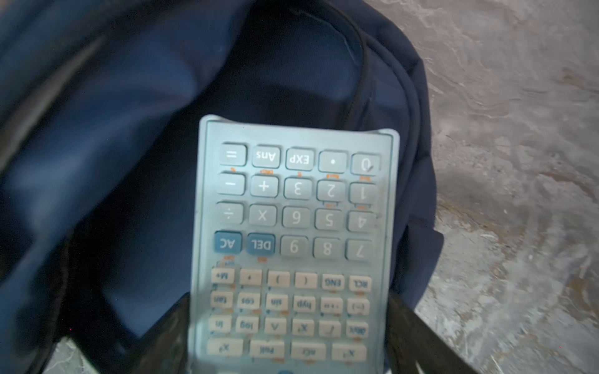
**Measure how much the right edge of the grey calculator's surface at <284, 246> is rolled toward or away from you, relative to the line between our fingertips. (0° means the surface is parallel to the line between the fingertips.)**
3 degrees away

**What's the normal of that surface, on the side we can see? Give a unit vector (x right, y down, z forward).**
x=0.13, y=0.03, z=-0.99

